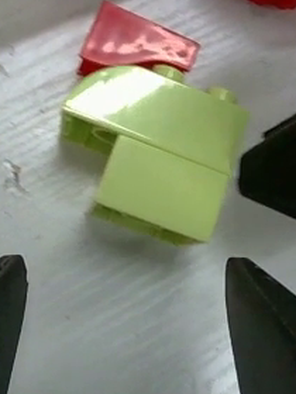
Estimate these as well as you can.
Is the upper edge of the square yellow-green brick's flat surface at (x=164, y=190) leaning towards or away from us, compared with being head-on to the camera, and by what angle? 7° away
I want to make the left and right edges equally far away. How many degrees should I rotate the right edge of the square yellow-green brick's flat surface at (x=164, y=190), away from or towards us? turn it 8° towards us
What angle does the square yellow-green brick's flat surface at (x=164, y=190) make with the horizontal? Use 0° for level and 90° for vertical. 3°
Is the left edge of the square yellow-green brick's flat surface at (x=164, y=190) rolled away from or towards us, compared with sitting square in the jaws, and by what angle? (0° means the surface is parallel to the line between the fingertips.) 8° towards
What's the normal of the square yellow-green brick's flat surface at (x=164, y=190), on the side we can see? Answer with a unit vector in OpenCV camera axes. (0.12, -0.10, -0.99)
